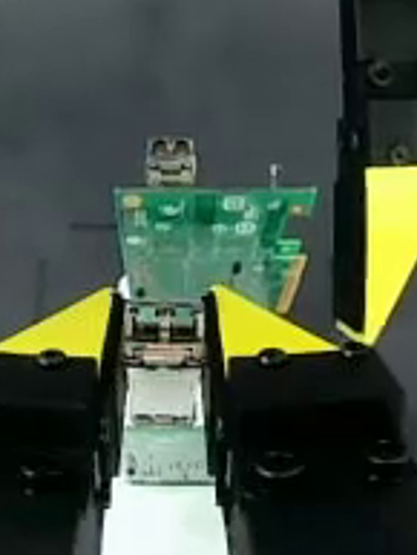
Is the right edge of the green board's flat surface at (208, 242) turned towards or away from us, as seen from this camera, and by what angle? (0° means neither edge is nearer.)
2 degrees away

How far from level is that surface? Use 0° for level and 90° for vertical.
87 degrees

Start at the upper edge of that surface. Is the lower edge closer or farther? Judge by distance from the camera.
Farther

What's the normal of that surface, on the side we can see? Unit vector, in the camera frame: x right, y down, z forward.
(0.02, 0.88, -0.47)

